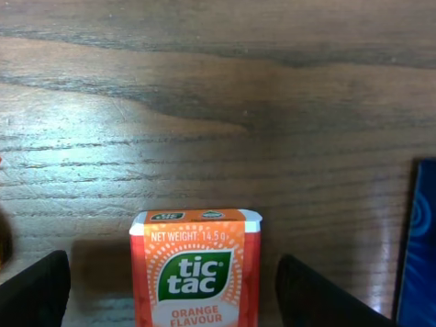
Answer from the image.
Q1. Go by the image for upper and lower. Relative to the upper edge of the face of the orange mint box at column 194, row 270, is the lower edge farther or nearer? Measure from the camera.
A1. farther

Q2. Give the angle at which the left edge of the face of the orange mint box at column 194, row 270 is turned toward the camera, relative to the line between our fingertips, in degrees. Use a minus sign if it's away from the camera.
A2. 4

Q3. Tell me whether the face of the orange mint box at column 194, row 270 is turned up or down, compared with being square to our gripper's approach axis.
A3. up

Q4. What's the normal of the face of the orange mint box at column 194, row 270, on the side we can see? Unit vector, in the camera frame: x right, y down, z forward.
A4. [0.17, 0.08, -0.98]

